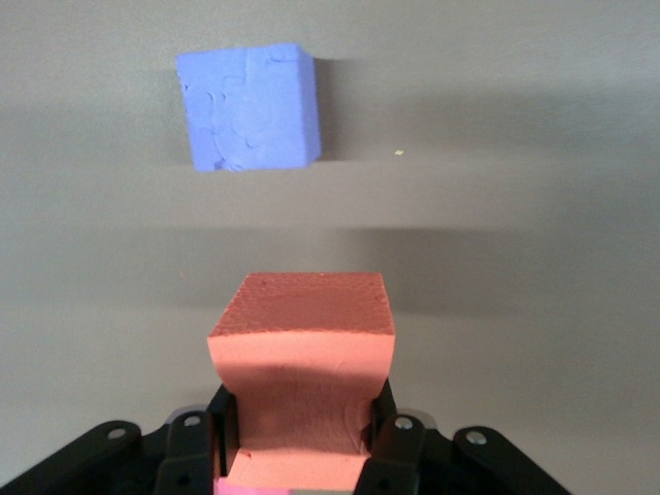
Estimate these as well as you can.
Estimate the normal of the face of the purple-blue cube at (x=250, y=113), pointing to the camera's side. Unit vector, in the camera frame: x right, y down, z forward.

[-0.06, 0.33, -0.94]

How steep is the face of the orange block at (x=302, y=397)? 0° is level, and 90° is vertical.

7°.

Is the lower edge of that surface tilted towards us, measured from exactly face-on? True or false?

False.

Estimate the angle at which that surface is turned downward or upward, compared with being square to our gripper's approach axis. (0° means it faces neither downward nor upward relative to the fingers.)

12° down.

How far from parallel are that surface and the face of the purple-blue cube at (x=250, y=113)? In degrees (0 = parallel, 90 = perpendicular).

5°.

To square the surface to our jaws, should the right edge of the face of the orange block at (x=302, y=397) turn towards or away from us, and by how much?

0°.

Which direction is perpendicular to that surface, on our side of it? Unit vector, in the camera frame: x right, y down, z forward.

[0.00, 0.28, -0.96]

